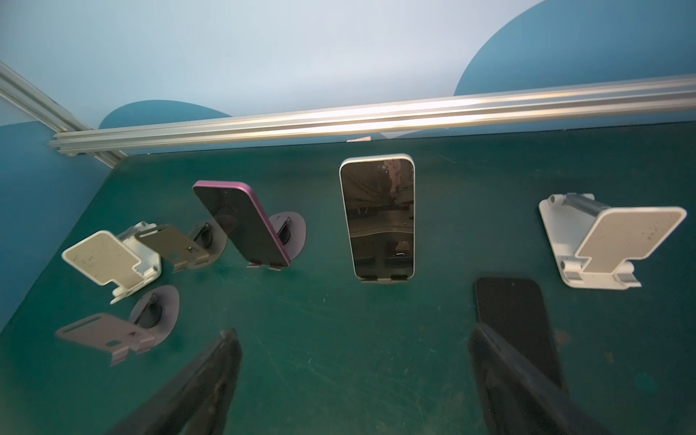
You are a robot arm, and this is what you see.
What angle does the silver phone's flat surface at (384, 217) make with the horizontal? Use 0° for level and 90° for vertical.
61°

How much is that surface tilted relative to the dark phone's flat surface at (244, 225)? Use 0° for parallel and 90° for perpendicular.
15°

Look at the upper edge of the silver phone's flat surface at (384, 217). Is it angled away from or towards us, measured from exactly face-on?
towards us

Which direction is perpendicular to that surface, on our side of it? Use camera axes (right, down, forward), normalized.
(-0.13, 0.56, -0.82)

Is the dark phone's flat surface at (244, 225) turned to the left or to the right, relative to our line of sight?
to the left

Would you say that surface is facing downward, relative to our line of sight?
yes

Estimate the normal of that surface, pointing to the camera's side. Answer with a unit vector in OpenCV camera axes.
(-0.20, 0.74, -0.64)

